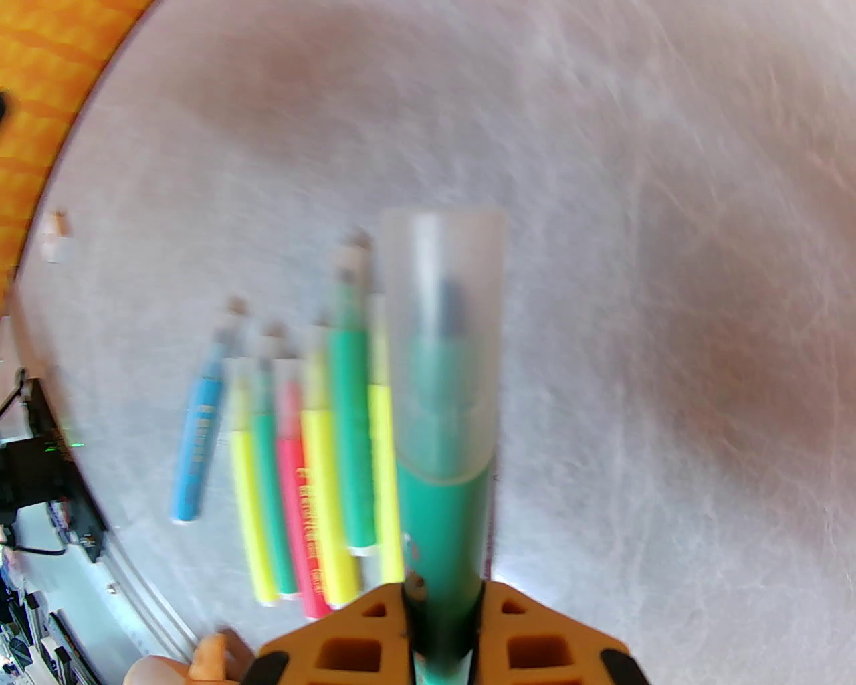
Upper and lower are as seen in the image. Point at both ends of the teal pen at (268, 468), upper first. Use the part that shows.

(262, 336) and (286, 598)

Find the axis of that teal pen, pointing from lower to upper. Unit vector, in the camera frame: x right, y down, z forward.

[-0.06, -0.99, 0.14]

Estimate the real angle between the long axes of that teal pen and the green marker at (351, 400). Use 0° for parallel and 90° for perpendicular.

1°

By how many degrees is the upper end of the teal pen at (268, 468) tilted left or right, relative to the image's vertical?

Left by 5°

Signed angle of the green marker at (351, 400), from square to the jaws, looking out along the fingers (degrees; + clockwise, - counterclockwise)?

-3

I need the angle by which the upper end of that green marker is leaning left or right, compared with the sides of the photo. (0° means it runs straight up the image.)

Left by 2°

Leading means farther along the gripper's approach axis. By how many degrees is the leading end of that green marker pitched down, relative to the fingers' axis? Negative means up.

-57

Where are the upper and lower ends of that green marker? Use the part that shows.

(348, 244) and (361, 555)

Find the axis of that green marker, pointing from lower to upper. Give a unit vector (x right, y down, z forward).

[-0.05, -0.99, 0.15]

